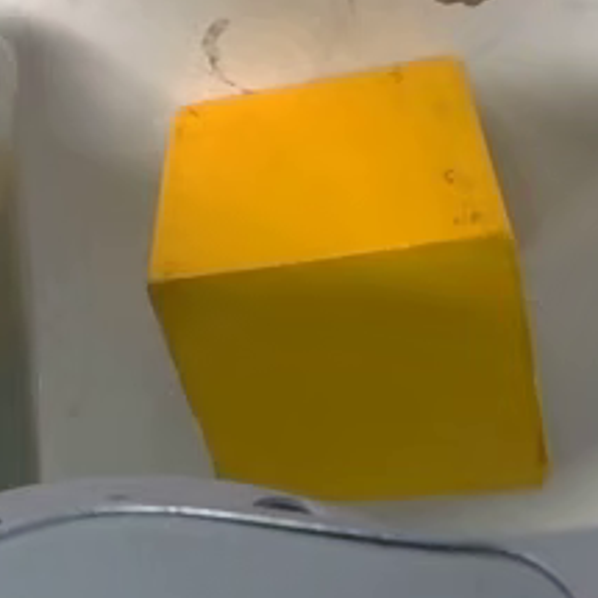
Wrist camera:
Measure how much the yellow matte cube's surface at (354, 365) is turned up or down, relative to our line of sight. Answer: down by 37°
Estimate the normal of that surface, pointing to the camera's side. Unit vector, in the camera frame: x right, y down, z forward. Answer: (0.10, 0.55, -0.83)
